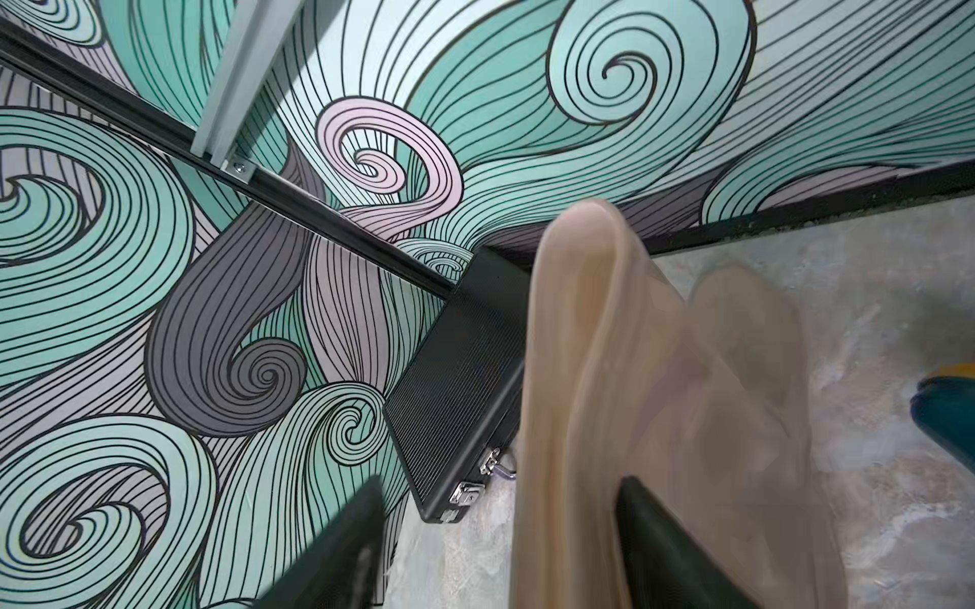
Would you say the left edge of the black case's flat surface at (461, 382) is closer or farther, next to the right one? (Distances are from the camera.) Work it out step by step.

Normal (right, down, forward): x=-0.68, y=-0.38, z=-0.62
Result: farther

